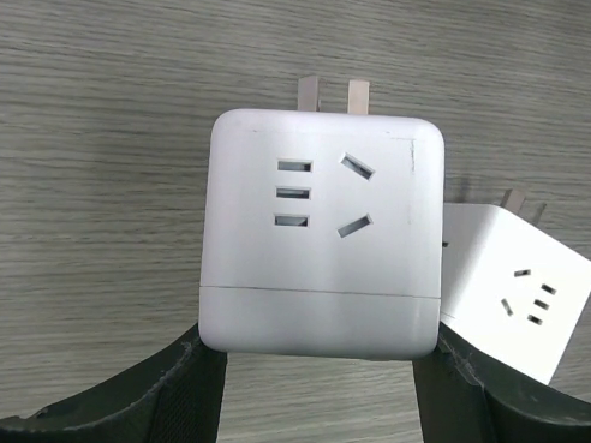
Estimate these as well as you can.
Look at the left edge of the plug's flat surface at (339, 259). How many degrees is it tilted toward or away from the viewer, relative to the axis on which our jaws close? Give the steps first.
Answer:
Normal (right, down, forward): (-0.08, -0.04, -1.00)
Line between the fingertips: (1.00, 0.00, -0.07)
Result: 0 degrees.
